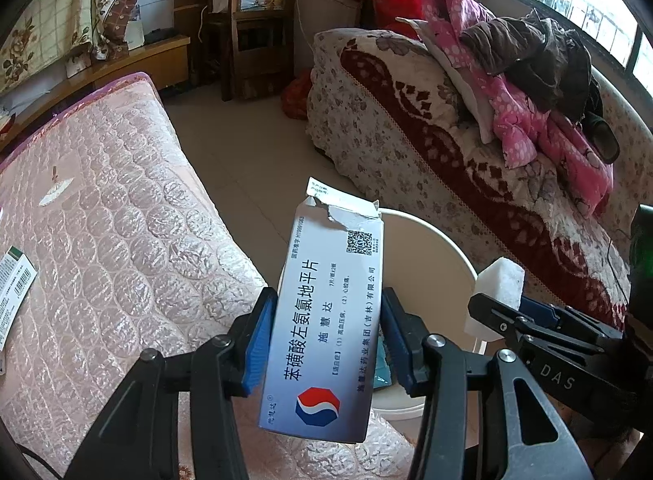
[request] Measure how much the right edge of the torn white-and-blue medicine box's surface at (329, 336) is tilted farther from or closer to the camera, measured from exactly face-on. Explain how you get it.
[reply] Normal (right, down, forward): [0.06, -0.48, -0.88]
Result: farther from the camera by 4°
